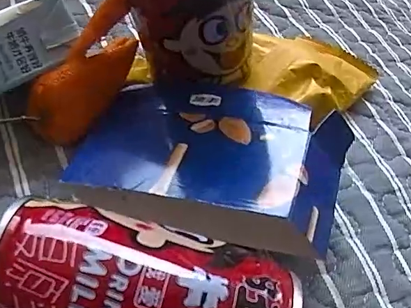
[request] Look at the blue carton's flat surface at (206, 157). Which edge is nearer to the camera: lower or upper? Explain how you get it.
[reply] Normal (right, down, forward): [-0.12, -0.73, -0.67]
Result: Lower
